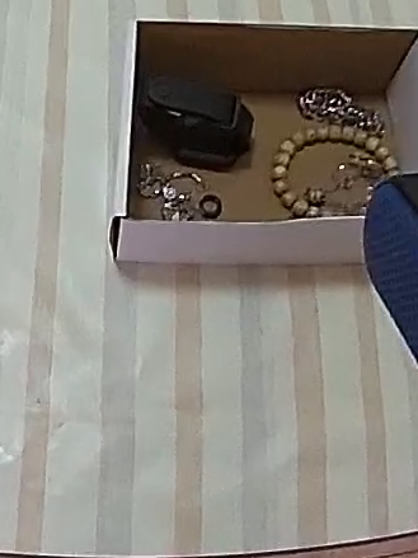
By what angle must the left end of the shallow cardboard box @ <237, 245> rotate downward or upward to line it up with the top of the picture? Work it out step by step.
Ends: left <109, 244>; right <364, 241>
Result: Turn it 1 degree up.
